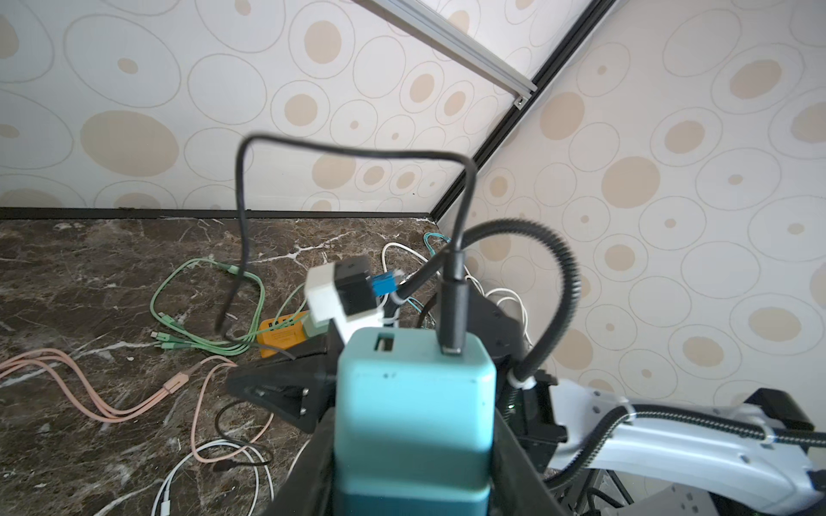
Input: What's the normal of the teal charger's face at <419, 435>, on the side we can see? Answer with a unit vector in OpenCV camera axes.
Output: x=0.03, y=0.07, z=-1.00
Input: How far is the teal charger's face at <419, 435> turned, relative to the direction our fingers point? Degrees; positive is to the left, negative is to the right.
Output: 0
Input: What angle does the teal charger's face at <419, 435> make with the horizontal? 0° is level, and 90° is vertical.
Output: 55 degrees
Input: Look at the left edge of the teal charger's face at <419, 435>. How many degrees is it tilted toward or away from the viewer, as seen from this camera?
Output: toward the viewer by 3 degrees
